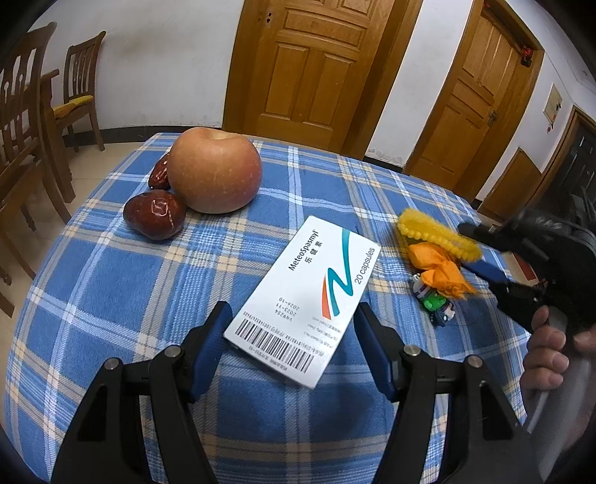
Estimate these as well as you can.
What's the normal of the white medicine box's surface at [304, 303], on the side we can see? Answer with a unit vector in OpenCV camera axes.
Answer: (0.04, -0.58, -0.81)
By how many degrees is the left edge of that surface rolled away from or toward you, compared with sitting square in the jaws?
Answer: Toward by 1 deg.
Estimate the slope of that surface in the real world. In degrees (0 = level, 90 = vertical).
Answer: 13 deg.
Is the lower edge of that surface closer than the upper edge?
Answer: Yes.
